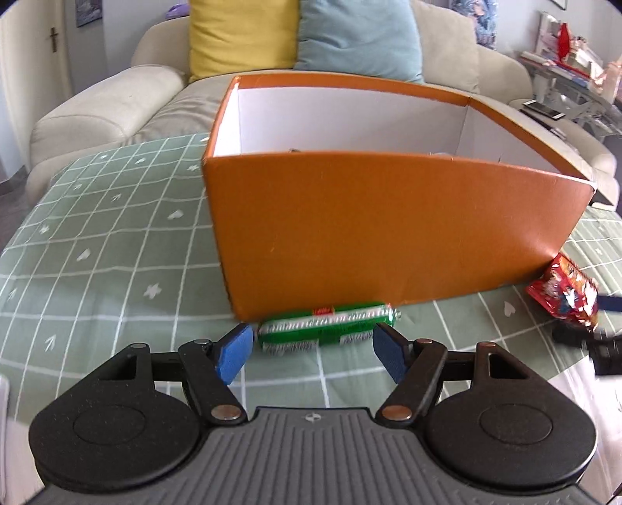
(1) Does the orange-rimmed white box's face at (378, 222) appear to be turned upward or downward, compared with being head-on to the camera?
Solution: Down
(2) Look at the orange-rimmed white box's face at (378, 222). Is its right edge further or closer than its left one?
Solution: Further
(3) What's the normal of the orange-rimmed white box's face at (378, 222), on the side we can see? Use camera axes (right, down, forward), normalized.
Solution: (0.17, 0.69, -0.70)
